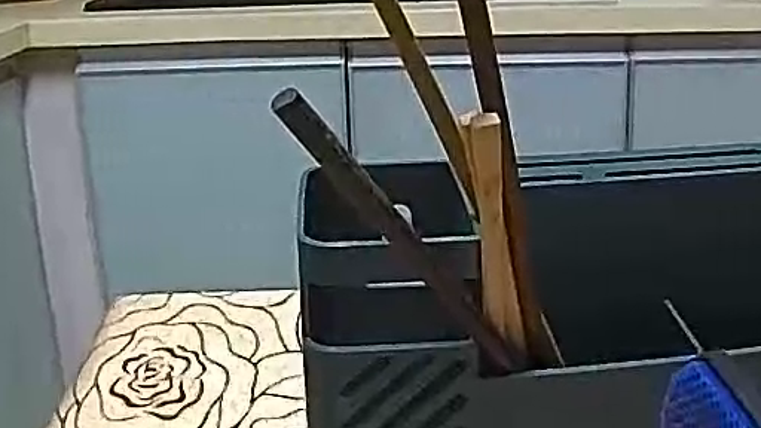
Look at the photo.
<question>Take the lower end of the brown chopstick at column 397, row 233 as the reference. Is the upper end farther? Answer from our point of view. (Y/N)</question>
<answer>N</answer>
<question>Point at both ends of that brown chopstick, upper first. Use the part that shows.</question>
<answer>column 278, row 94 and column 515, row 371</answer>
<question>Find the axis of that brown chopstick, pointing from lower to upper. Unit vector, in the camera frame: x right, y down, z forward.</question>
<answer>[-0.52, -0.60, -0.61]</answer>
